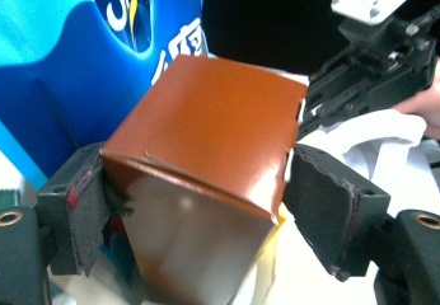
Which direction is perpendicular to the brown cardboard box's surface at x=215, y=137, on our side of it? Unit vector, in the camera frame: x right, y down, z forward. x=0.12, y=-0.61, z=-0.78
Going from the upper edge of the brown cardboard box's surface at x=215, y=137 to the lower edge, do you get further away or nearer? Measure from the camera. nearer
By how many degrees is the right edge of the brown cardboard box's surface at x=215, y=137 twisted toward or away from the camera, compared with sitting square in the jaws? toward by 1 deg
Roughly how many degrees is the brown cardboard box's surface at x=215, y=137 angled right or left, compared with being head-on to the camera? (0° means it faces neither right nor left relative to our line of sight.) right by 8 deg
